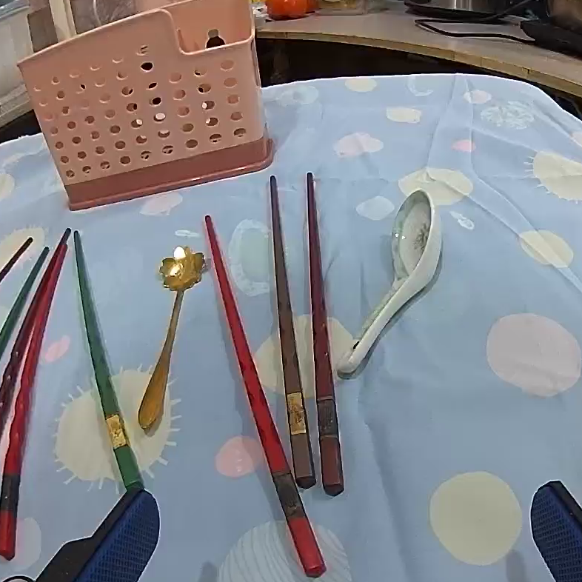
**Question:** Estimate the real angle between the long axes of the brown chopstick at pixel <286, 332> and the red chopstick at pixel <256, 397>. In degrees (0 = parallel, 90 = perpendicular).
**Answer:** 11°.

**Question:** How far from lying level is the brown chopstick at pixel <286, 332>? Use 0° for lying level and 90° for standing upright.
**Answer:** 1°.

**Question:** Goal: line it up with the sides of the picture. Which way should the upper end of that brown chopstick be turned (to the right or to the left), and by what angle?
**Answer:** Turn it 6° to the right.

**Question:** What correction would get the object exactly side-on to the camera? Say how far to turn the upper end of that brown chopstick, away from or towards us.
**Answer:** Turn it 52° towards us.

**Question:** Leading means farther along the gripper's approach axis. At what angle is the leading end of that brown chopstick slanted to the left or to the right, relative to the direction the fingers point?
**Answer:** 12° to the left.

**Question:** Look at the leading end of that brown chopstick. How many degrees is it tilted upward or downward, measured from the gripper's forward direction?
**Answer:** 35° upward.

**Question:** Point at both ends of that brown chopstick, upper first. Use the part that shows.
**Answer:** <272, 176> and <305, 487>

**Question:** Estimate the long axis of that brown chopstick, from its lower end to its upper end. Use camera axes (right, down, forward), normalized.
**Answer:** (-0.08, -0.64, 0.77)

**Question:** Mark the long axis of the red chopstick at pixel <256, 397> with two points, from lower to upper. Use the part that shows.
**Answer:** <318, 576> and <206, 215>

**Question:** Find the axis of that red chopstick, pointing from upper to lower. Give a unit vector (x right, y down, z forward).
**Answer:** (0.27, 0.58, -0.77)

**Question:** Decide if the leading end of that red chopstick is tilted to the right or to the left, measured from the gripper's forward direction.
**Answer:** To the left.

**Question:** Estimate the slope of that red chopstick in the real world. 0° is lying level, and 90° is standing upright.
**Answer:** 1°.

